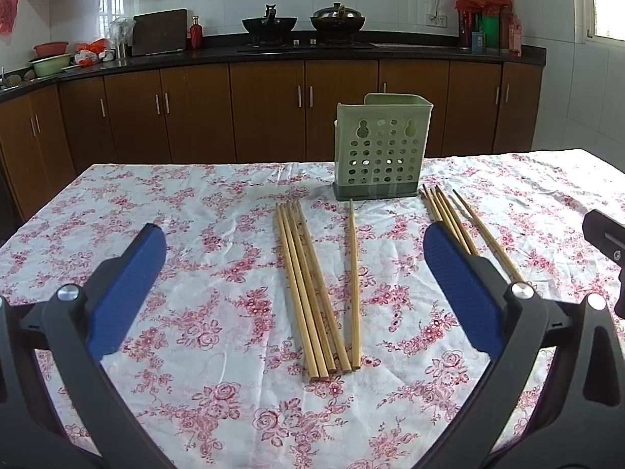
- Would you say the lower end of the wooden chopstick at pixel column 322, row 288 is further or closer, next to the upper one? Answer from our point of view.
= closer
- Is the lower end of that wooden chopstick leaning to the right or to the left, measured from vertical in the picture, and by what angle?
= right by 17°
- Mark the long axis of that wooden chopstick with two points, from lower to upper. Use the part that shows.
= column 347, row 372 and column 296, row 202
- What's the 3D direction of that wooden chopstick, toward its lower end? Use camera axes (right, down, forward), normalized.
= (0.19, 0.60, -0.78)
